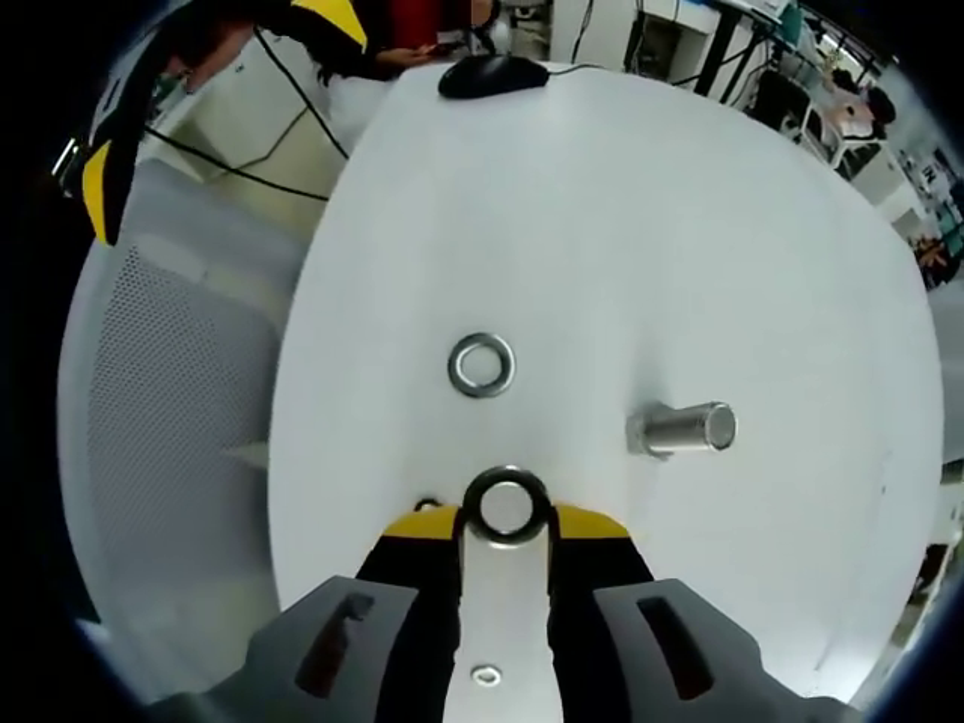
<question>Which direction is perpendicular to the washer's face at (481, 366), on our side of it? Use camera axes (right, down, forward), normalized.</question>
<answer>[-0.09, -0.23, -0.97]</answer>
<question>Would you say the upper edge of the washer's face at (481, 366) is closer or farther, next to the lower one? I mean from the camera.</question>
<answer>farther</answer>
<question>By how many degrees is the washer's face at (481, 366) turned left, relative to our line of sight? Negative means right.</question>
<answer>5</answer>
